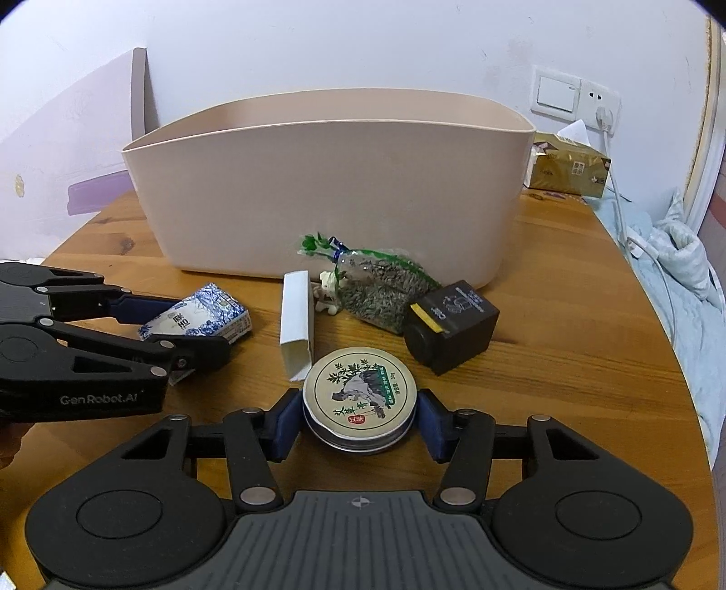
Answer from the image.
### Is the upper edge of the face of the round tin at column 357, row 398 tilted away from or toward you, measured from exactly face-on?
Away

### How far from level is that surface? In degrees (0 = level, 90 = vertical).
2°

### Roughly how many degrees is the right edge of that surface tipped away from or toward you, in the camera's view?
0°

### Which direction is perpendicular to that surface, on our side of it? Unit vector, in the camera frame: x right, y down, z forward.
x=0.01, y=-0.75, z=-0.66

